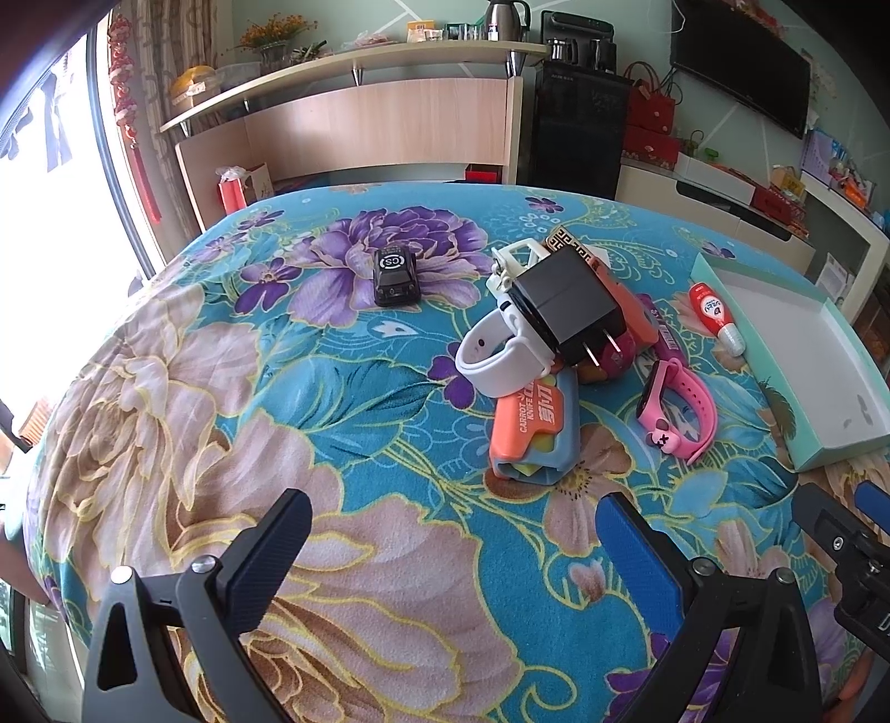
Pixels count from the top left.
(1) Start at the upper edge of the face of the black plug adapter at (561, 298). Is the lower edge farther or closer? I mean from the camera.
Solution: closer
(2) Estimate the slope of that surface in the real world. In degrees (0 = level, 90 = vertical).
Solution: 35 degrees
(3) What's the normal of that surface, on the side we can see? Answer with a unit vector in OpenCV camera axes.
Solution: [-0.48, -0.34, -0.81]
